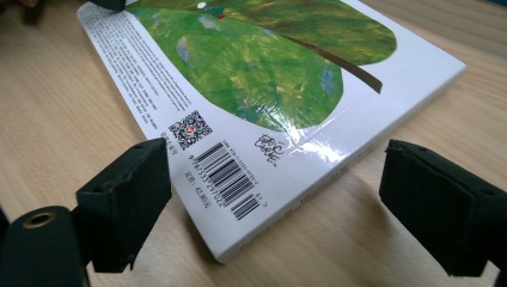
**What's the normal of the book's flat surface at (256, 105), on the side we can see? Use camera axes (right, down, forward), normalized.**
x=-0.11, y=-0.44, z=-0.89

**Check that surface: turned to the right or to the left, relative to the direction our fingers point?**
left

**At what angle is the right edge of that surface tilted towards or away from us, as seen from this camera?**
towards by 7°

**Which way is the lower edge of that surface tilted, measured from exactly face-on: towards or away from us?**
towards

